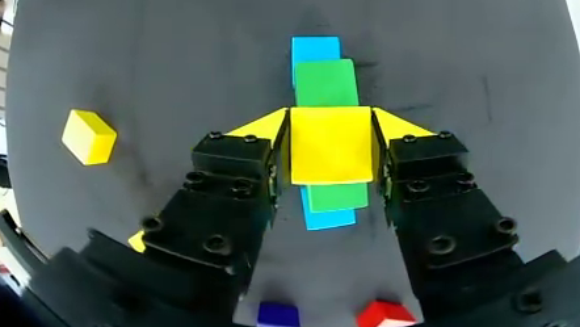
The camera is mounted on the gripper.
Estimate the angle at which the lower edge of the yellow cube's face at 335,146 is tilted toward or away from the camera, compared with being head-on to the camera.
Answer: 4 degrees toward the camera
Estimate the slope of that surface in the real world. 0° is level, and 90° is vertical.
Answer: 12 degrees
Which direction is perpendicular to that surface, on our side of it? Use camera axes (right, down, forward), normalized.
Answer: (-0.16, -0.01, -0.99)
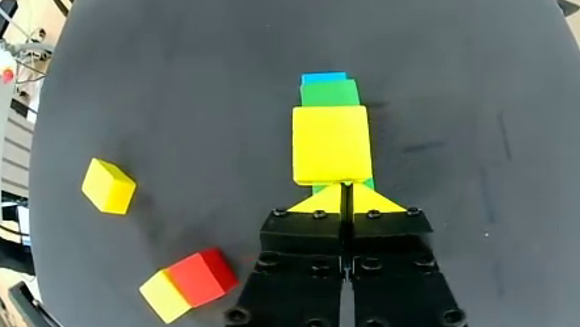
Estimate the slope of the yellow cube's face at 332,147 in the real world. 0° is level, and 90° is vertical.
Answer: 8 degrees
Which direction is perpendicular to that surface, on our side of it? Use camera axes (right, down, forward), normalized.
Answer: (-0.23, -0.08, -0.97)
